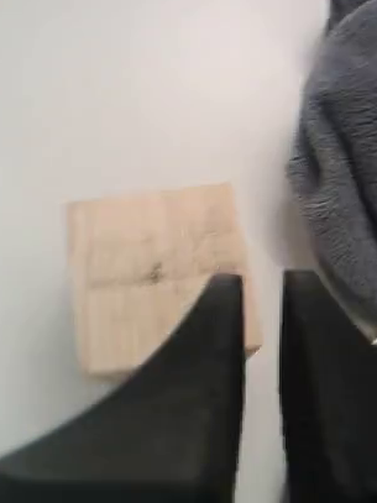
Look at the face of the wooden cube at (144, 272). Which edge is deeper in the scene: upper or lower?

The upper edge

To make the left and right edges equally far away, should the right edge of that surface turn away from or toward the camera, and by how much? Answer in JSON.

{"turn": "away", "degrees": 5}

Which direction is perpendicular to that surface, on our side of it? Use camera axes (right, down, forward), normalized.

(-0.01, -0.25, -0.97)

